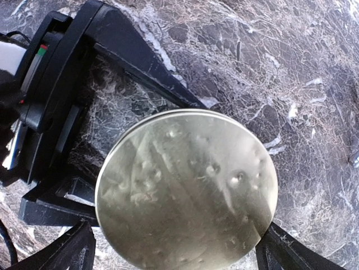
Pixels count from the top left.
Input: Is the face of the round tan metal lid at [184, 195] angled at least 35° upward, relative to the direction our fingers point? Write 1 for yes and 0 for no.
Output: 0
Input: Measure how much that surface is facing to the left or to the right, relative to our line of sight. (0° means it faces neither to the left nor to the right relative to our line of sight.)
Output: To the right by 4°
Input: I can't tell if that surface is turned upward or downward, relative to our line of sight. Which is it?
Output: Downward
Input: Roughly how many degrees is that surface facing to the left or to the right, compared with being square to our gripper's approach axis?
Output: To the right by 1°
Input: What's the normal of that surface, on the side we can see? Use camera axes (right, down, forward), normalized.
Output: (0.04, 0.11, -0.99)
